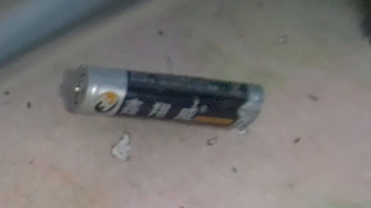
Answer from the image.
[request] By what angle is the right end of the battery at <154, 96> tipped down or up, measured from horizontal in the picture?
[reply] down by 7 degrees
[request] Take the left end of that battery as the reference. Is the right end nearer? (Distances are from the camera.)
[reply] nope
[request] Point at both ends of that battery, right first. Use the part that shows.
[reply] <260, 109> and <65, 85>
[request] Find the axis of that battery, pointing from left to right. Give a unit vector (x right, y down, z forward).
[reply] x=0.86, y=0.21, z=0.47
